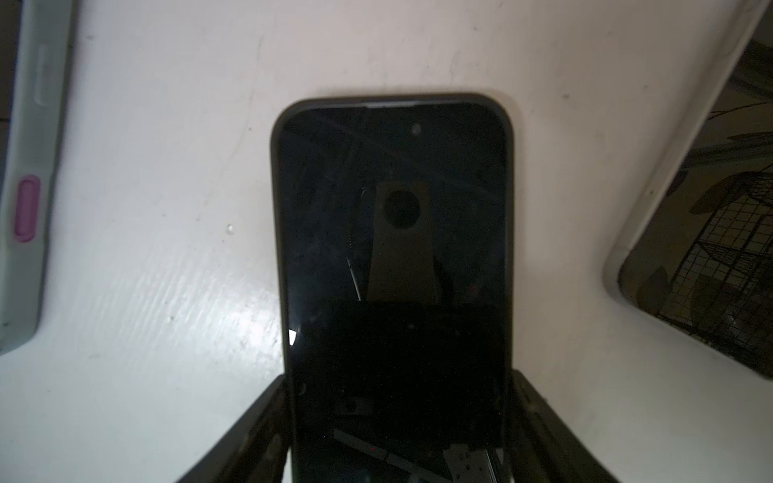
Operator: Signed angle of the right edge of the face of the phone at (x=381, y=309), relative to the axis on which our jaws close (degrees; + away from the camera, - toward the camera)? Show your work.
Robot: Normal (right, down, forward): (-0.05, 0.07, -1.00)
Line between the fingertips: (1.00, 0.00, -0.02)
Result: -2
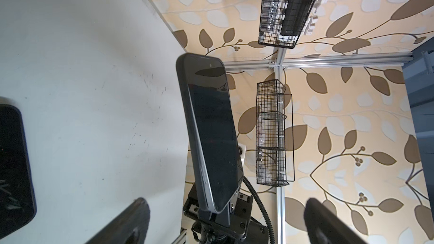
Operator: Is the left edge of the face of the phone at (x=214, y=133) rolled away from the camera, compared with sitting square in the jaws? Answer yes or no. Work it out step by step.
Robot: Normal (right, down, forward): (0.77, -0.09, -0.63)
Line between the fingertips: (1.00, 0.00, -0.05)
Result: No
